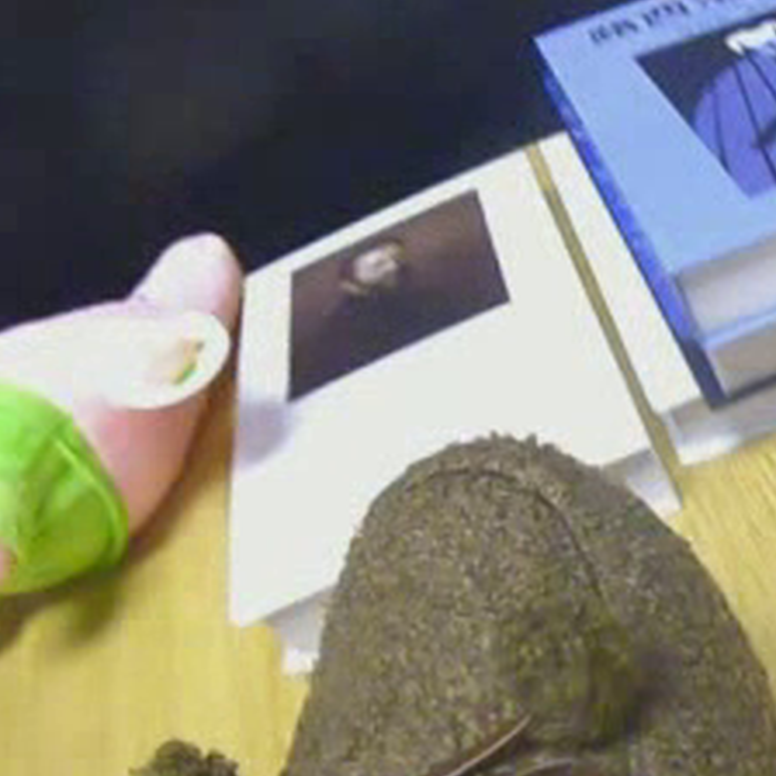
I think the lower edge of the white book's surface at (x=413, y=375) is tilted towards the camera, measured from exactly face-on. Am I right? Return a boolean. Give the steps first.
Normal (right, down, forward): (-0.45, -0.70, -0.55)
Result: true

